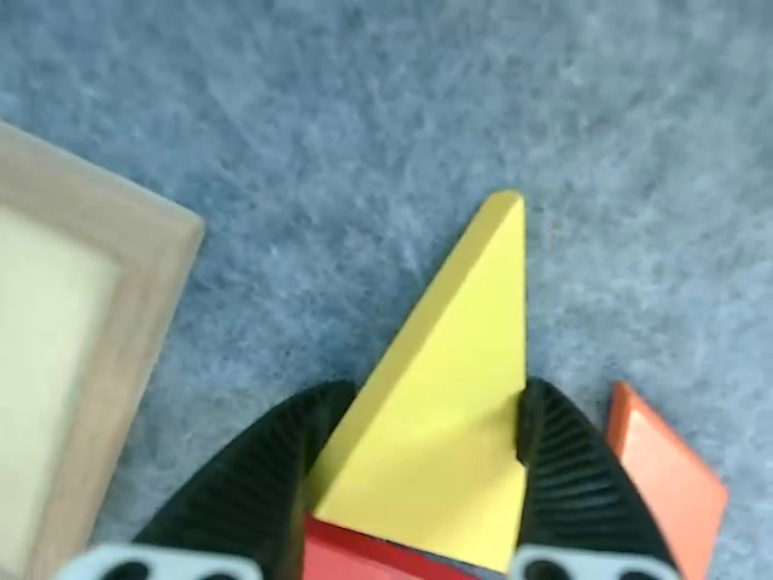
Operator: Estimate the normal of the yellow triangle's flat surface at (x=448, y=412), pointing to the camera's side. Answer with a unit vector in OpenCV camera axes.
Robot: [0.37, 0.27, -0.89]
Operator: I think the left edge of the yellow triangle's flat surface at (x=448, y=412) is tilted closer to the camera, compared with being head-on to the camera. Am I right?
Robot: yes
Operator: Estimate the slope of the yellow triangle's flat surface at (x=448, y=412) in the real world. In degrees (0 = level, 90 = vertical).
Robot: 24°
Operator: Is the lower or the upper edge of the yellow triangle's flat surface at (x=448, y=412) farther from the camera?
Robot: lower
